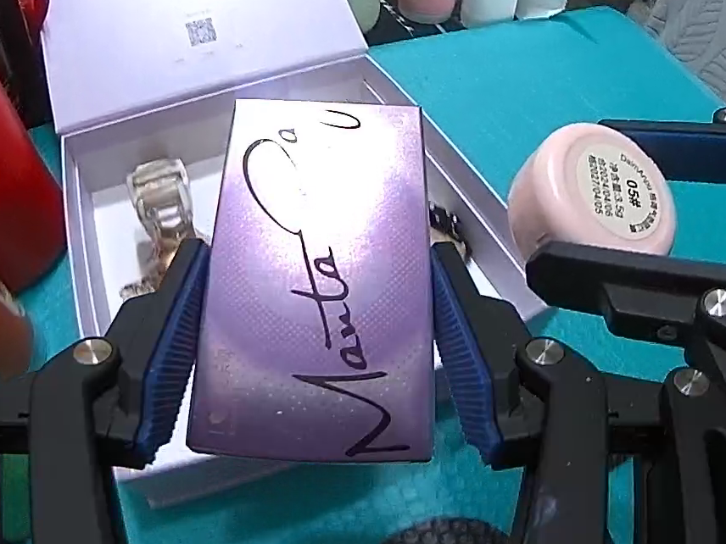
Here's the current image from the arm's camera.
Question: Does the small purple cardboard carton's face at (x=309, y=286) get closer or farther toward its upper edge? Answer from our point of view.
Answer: farther

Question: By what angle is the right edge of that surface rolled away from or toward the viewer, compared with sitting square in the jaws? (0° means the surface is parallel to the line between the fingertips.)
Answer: away from the viewer by 1°

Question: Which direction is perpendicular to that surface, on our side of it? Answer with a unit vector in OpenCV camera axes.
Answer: [0.12, -0.30, -0.95]

